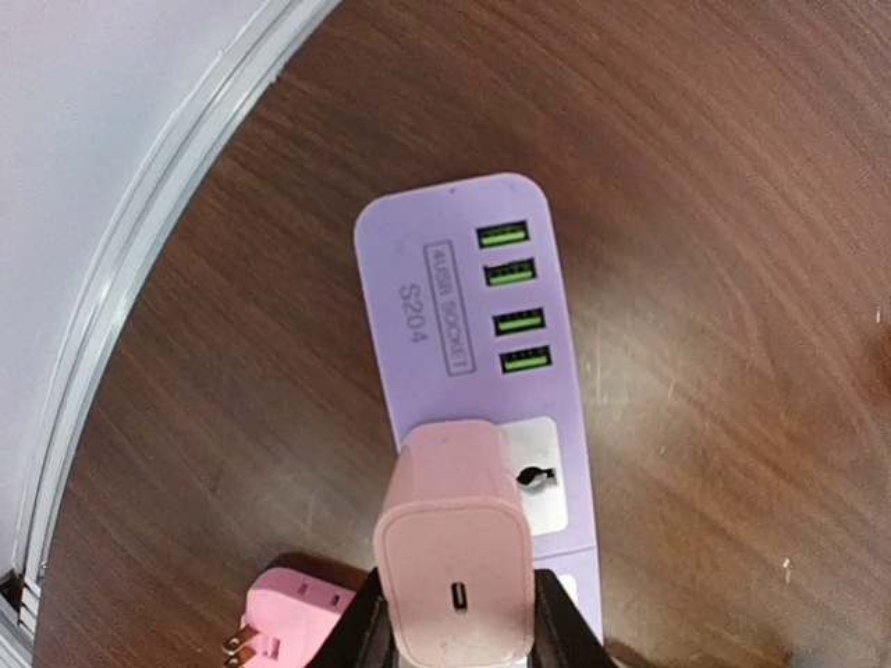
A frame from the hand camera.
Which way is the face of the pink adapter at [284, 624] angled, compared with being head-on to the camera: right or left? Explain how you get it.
Normal (right, down, forward): x=-0.07, y=0.10, z=-0.99
Result: left
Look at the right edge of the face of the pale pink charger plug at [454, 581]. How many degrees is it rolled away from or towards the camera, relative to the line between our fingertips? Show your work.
Normal (right, down, forward): x=-0.01, y=0.09, z=-1.00
Line between the fingertips: x=1.00, y=0.00, z=-0.04
Result: away by 1°
